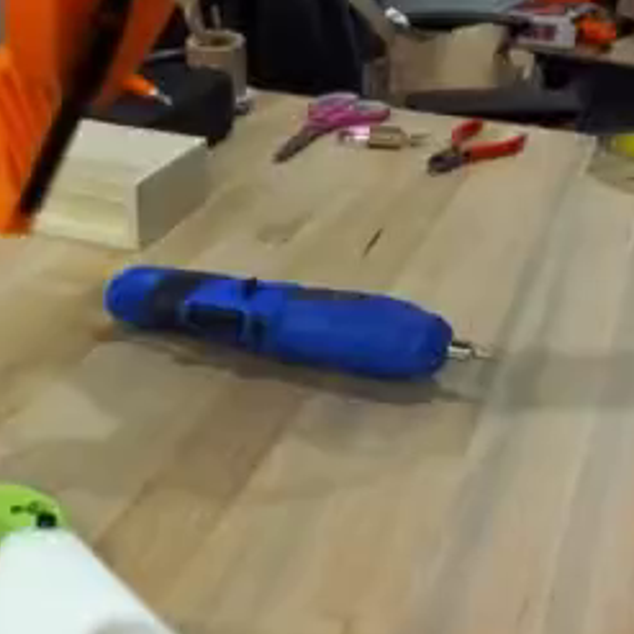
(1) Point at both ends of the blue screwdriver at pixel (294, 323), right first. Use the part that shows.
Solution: (485, 358) and (106, 289)
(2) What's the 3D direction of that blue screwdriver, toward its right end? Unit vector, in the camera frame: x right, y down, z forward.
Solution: [0.95, 0.17, -0.27]
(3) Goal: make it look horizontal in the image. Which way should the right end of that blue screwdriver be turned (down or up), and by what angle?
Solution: Turn it 10 degrees up
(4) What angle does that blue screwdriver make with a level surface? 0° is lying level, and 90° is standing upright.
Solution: 1 degree
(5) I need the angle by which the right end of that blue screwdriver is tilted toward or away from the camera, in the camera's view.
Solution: 18 degrees toward
